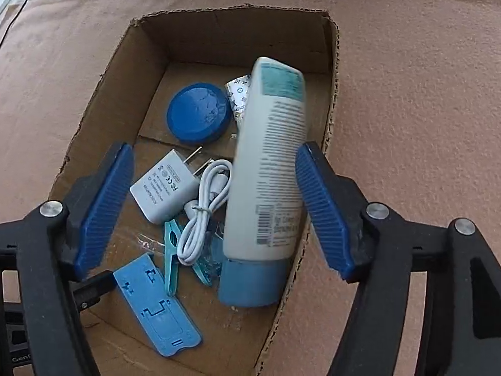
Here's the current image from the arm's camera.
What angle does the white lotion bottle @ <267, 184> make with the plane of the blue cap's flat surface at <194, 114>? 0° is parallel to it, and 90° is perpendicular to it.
1°.
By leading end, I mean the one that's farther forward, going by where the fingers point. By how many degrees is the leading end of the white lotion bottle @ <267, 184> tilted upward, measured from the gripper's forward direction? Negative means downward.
42
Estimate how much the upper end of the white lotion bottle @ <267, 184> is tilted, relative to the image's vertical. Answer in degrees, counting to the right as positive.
7
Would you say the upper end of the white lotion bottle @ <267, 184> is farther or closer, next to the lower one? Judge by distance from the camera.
Farther.
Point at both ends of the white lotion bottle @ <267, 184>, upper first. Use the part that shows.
<279, 58> and <248, 308>
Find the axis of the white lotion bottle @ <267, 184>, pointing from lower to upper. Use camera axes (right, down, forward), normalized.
x=0.12, y=-0.97, z=0.20
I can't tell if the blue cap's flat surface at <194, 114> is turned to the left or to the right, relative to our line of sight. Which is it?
To the left.
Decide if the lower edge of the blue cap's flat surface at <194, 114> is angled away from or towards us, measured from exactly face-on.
Towards us.
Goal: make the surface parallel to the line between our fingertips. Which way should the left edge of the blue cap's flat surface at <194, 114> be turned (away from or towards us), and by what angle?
Turn it 19° towards us.
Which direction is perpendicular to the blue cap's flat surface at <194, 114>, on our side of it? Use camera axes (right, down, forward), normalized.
x=-0.22, y=-0.20, z=-0.95
